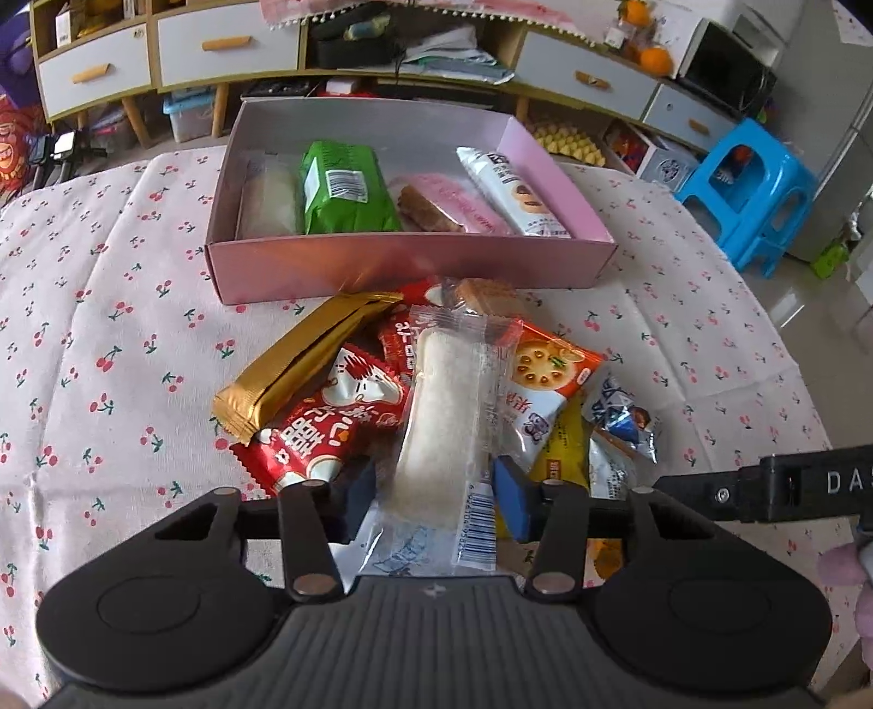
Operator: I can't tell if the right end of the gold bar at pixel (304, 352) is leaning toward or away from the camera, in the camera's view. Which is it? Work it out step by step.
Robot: Ends: right (390, 279); left (223, 427)
Axis, left to right (right, down, forward): x=0.58, y=-0.62, z=0.53
Result: Away from the camera.
